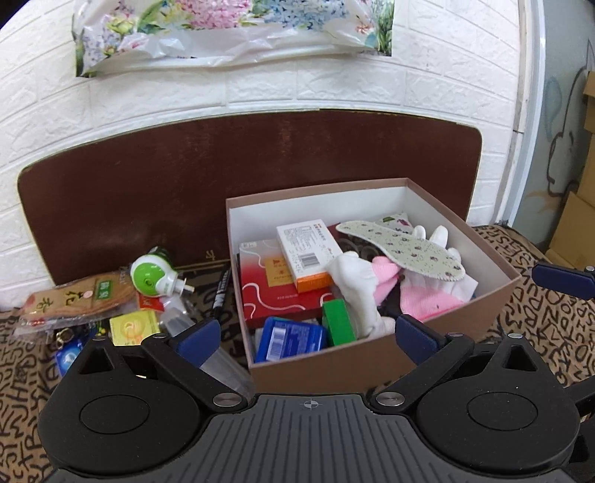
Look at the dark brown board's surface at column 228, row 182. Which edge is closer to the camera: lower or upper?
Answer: The upper edge
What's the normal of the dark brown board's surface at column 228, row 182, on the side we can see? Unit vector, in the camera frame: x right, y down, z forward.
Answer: x=0.26, y=0.49, z=-0.83
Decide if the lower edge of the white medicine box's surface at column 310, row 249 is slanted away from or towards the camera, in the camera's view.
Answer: Towards the camera
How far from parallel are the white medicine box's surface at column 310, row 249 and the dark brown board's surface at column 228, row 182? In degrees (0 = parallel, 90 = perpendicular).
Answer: 85°
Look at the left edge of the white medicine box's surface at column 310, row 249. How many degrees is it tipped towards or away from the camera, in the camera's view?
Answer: Away from the camera by 2°
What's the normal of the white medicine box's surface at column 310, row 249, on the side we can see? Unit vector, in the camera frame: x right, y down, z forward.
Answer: x=-0.05, y=-0.81, z=-0.59
